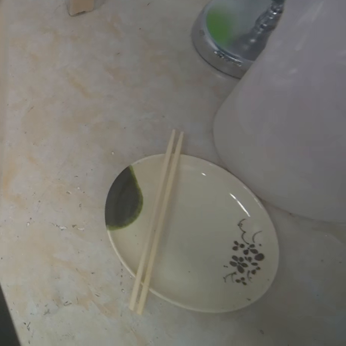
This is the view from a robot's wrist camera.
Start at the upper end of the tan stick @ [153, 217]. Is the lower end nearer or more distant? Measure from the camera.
nearer

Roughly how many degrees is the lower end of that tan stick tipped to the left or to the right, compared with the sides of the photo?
13 degrees left

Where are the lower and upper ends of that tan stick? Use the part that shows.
[131, 310] and [173, 129]

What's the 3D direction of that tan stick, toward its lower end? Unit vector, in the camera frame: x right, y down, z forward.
[-0.20, 0.89, -0.40]

